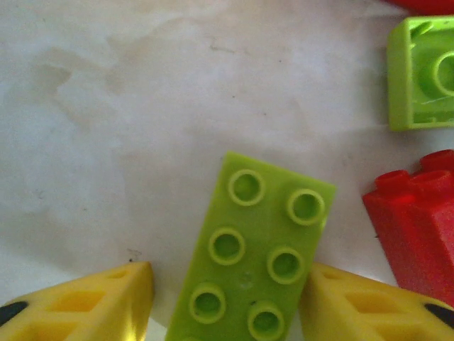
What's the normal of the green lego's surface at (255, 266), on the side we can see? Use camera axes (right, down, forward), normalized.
x=0.02, y=0.04, z=-1.00
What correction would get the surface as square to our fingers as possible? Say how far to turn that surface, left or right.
0 deg
